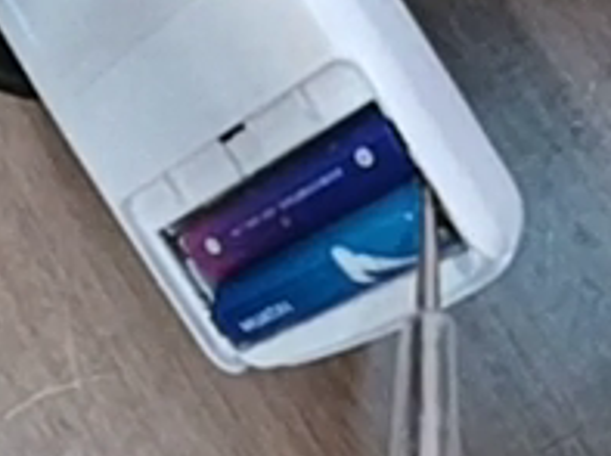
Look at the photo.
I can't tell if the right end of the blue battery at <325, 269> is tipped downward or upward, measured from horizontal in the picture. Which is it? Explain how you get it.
Ends: right <431, 210>; left <219, 329>
Result: upward

